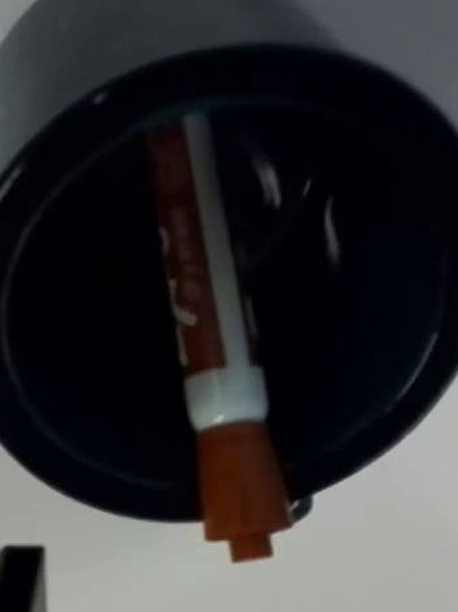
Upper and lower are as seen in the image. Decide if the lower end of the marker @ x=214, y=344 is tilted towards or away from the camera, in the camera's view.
towards the camera

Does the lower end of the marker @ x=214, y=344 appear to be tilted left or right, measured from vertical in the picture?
right

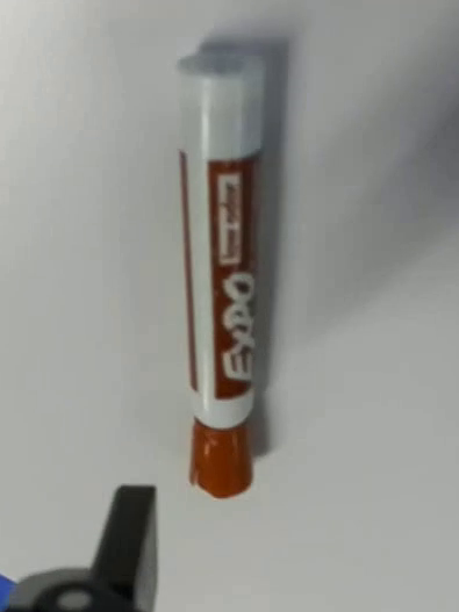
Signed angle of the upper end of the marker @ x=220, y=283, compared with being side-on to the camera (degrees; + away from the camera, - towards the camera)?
-31

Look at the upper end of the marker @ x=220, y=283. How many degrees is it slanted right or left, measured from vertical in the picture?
0°

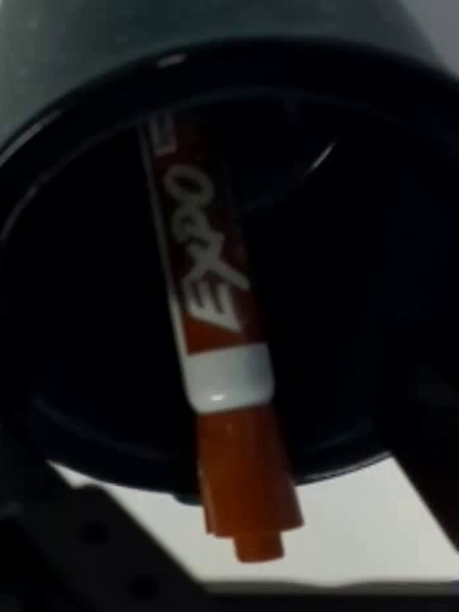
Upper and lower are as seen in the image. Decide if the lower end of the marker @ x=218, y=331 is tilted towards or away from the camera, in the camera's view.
towards the camera

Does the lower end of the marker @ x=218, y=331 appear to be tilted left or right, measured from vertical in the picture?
right

